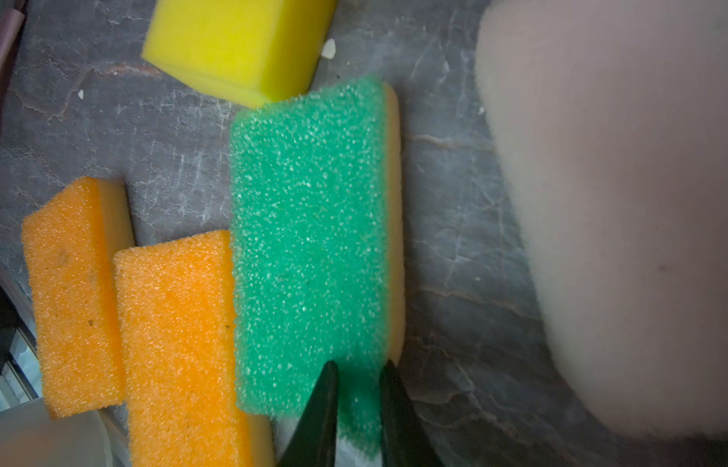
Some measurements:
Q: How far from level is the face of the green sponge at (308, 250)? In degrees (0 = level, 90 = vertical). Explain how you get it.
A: Normal (right, down, forward): x=-0.29, y=-0.01, z=-0.96
Up: x=-0.30, y=0.00, z=-0.95
Result: 1 deg
